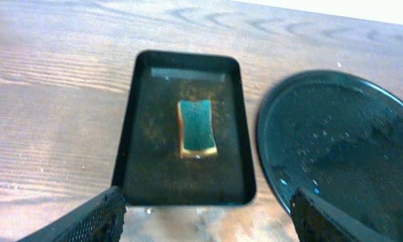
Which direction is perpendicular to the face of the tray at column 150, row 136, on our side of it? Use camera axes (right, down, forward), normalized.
(0.12, -0.50, -0.86)

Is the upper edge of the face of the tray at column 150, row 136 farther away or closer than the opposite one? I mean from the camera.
Farther away.

